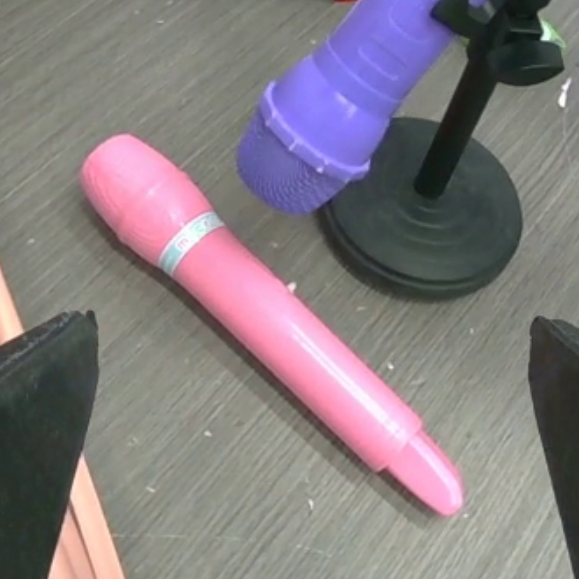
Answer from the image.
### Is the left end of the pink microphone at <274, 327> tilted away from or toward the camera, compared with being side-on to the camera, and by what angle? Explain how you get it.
Ends: left <96, 149>; right <457, 508>
Axis, right to left (right, down, forward): [-0.71, -0.69, 0.13]
Result: Away from the camera by 7°.

